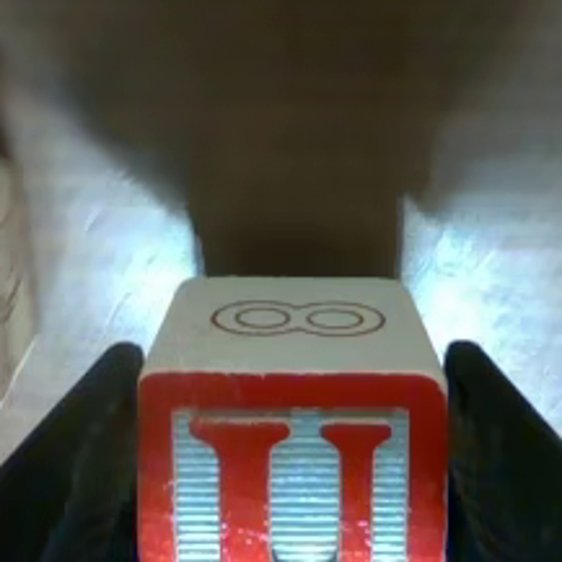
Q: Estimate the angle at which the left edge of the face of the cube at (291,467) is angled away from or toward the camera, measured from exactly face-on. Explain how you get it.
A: Normal (right, down, forward): x=-0.01, y=0.29, z=-0.96
Result: 0 degrees
